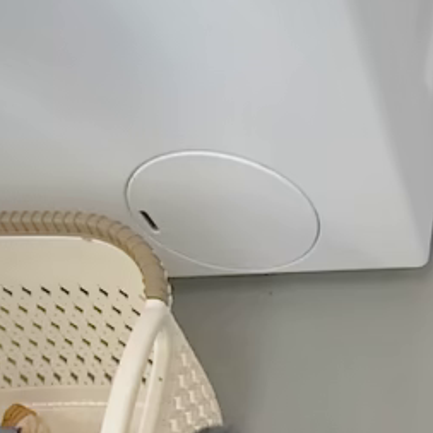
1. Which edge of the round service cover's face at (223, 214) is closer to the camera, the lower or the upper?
Upper.
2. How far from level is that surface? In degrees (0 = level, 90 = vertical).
89°.
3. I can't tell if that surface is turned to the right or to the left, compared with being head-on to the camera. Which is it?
Left.
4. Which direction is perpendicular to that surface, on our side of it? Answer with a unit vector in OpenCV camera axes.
(-0.21, 0.81, -0.56)
